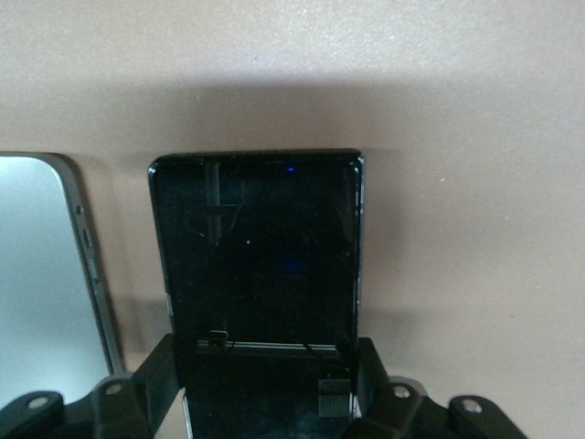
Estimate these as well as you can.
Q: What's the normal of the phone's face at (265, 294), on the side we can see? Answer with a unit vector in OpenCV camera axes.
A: (-0.08, 0.30, -0.95)
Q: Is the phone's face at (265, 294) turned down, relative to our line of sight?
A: Yes.
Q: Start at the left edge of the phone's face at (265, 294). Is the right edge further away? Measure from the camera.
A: No.
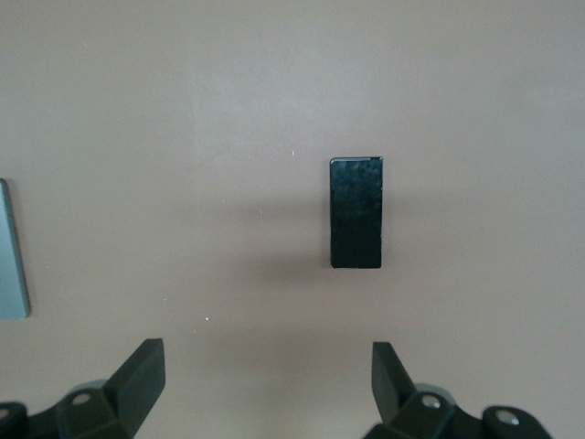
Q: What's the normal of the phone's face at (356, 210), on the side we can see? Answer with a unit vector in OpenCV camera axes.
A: (-0.04, 0.19, -0.98)
